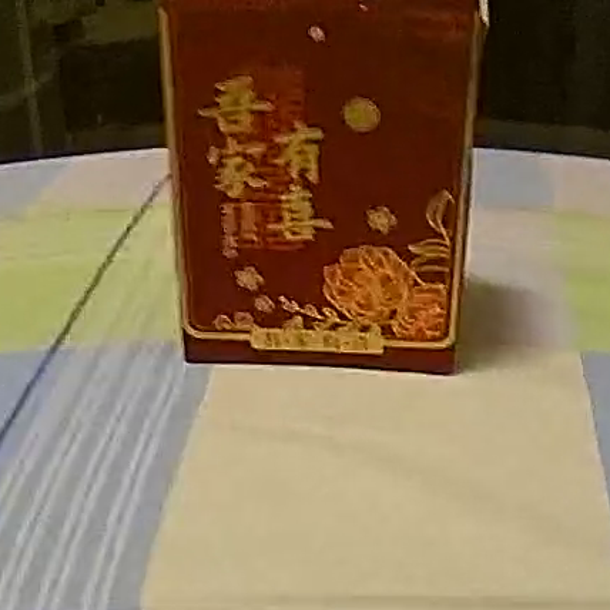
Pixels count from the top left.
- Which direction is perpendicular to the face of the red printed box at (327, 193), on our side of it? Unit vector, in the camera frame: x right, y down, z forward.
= (-0.14, 0.41, -0.90)
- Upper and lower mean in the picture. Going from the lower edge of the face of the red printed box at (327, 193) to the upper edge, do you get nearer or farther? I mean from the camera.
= nearer
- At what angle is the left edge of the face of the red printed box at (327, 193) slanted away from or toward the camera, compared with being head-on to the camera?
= 8° away from the camera
